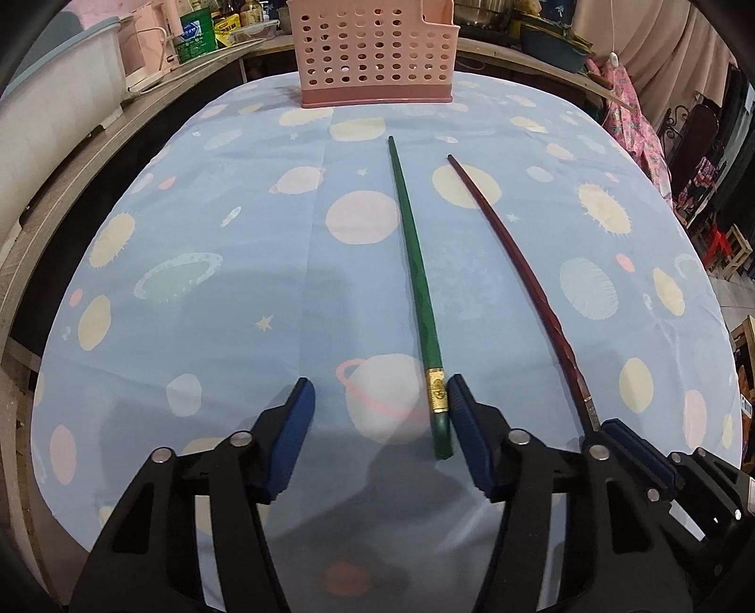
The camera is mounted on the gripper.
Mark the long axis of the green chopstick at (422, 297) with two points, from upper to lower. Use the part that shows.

(389, 136) and (444, 459)

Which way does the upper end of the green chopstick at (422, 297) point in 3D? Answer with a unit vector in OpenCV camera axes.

x=-0.07, y=-0.87, z=0.50

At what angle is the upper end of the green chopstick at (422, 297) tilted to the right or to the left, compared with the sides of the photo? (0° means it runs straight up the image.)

to the left by 10 degrees

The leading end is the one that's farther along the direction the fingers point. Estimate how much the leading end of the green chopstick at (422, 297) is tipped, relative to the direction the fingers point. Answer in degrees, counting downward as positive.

-45

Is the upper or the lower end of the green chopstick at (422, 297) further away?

the upper end

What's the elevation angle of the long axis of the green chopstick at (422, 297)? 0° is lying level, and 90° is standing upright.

1 degree

